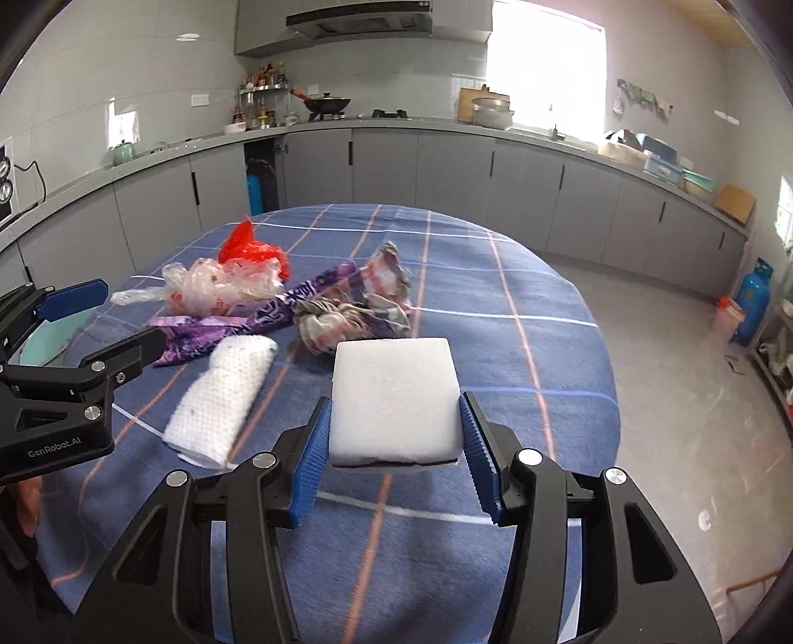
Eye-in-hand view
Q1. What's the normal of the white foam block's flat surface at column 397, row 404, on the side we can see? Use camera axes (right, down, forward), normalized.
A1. (0.01, -0.69, -0.72)

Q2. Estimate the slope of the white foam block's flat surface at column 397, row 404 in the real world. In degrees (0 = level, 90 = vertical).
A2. 10 degrees

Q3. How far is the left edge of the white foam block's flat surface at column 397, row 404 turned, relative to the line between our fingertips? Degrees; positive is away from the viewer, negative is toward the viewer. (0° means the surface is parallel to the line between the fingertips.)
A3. 0

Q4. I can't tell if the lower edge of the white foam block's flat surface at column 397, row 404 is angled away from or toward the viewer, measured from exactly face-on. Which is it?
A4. toward

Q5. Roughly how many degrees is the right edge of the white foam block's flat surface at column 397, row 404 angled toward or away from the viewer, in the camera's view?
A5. away by 1 degree

